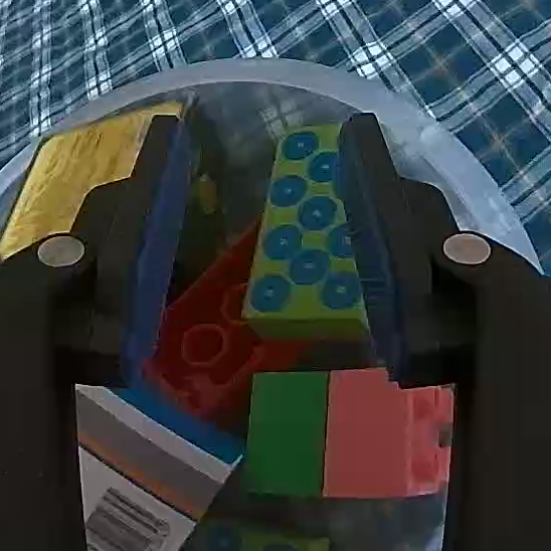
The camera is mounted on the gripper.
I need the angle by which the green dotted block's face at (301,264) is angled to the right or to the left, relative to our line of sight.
16 degrees left

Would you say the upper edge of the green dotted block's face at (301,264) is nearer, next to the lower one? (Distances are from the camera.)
no

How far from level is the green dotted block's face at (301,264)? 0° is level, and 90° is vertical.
9 degrees

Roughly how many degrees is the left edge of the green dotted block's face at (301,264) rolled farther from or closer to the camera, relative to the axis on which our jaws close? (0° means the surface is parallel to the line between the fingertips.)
18 degrees farther

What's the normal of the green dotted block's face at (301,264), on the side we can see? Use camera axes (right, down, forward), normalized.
(-0.29, -0.36, -0.89)

